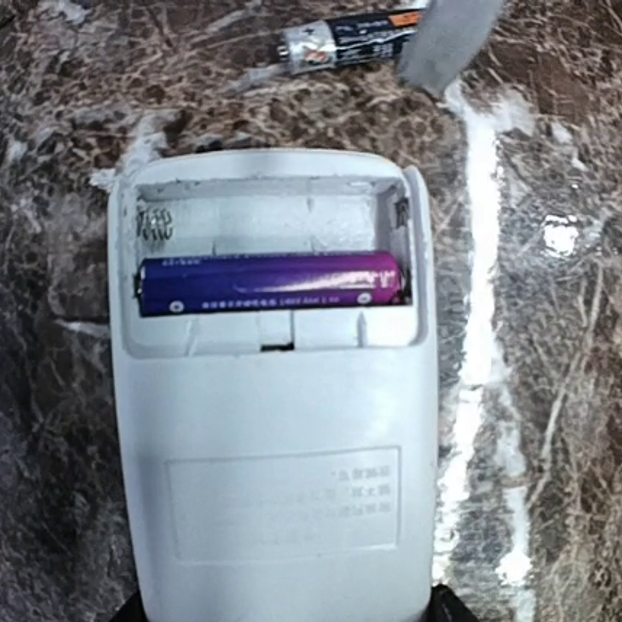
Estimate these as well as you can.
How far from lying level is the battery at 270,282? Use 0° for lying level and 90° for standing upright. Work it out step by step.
Ends: right 403,279; left 137,289
Axis, left to right (right, down, forward): (0.99, -0.04, 0.14)
Up: (0.03, -0.03, -1.00)
Result: 6°

